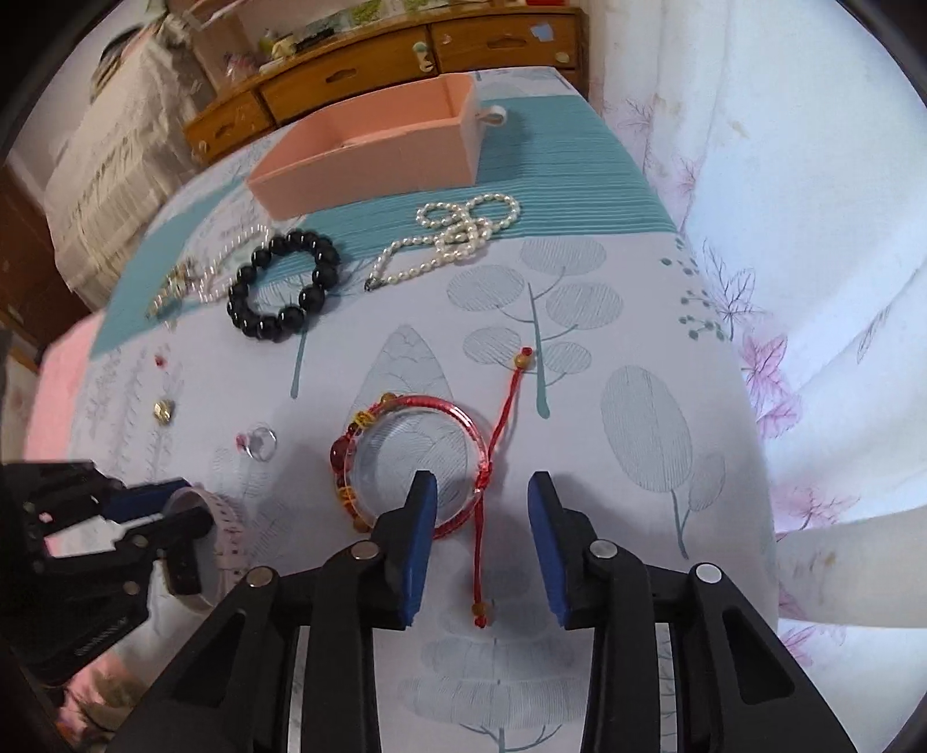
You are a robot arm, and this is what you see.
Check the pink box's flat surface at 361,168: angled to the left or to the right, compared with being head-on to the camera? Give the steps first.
Normal (right, down, forward): (-0.10, 0.91, -0.39)
Result: left
